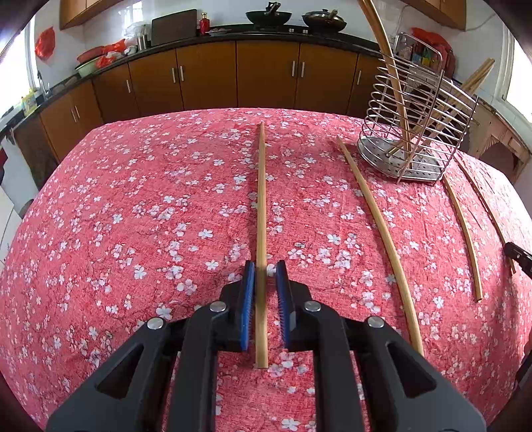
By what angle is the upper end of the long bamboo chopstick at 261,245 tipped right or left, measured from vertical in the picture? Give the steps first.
Ends: upper 262,121; lower 261,368
Result: 0 degrees
